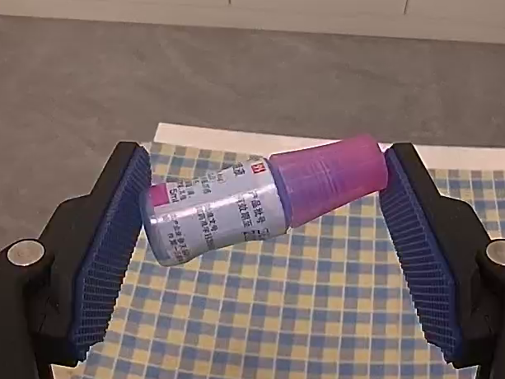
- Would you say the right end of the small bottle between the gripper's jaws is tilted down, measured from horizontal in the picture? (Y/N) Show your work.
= Ends: right 384,157; left 146,234
Result: N
